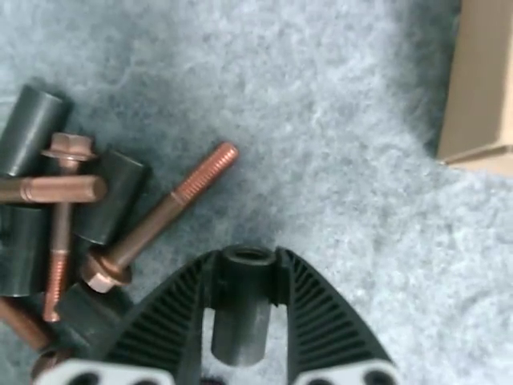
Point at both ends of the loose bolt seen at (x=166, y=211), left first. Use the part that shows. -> (x=90, y=287) and (x=233, y=145)
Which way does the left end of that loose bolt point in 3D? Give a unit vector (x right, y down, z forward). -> [-0.70, 0.71, -0.02]
